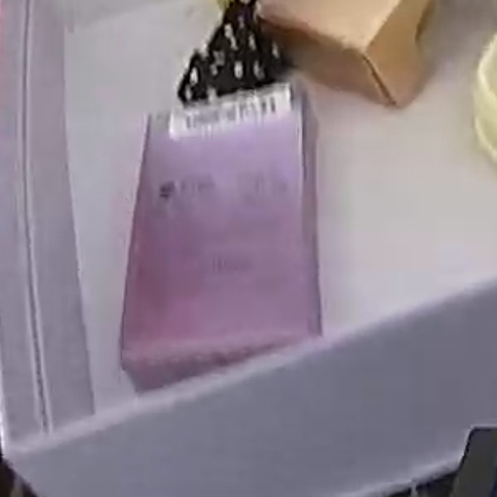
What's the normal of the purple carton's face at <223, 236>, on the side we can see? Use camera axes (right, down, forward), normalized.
(-0.26, -0.61, -0.75)

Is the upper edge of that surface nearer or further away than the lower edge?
Further away.

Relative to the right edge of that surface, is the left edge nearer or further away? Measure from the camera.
Further away.

